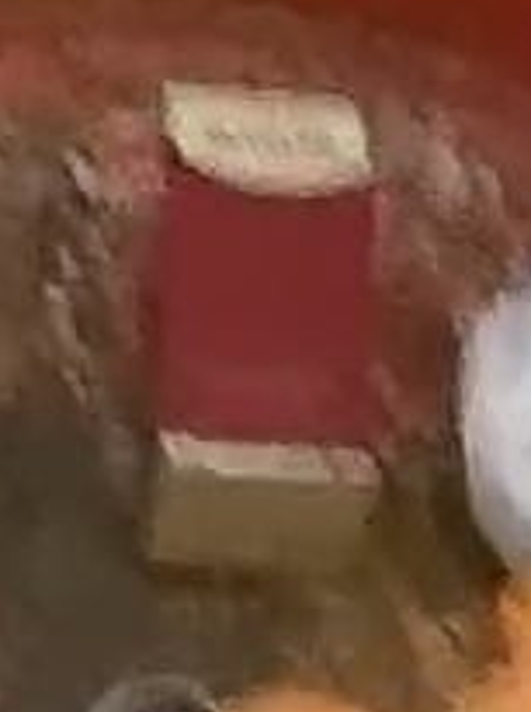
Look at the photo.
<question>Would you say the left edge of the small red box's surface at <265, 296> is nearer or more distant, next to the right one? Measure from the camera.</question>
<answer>Nearer.</answer>
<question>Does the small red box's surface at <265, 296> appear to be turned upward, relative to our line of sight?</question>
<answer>Yes.</answer>
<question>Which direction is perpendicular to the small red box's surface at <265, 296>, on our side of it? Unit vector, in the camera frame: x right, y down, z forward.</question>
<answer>(0.15, -0.59, -0.79)</answer>
